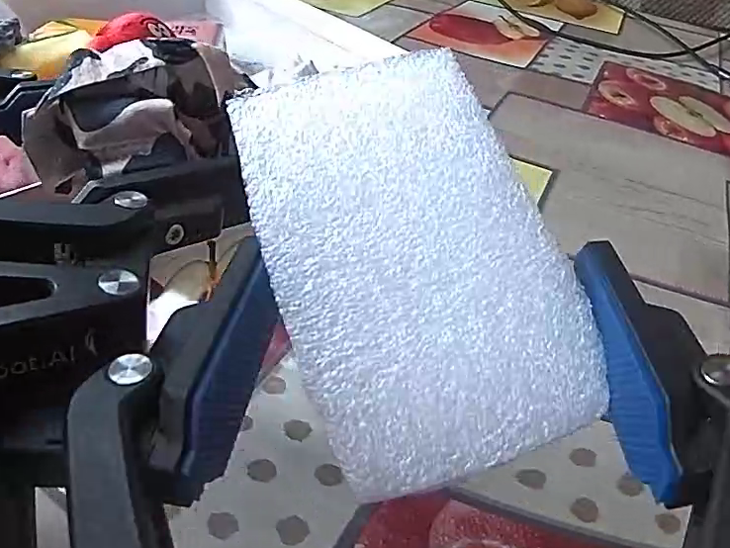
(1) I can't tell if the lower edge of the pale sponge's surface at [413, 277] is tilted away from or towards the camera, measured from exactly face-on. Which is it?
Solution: Towards
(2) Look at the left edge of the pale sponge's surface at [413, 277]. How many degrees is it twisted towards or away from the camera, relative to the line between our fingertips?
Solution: Away by 2°
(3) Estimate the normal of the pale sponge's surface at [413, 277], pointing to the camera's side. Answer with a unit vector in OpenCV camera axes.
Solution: [-0.11, -0.34, -0.93]
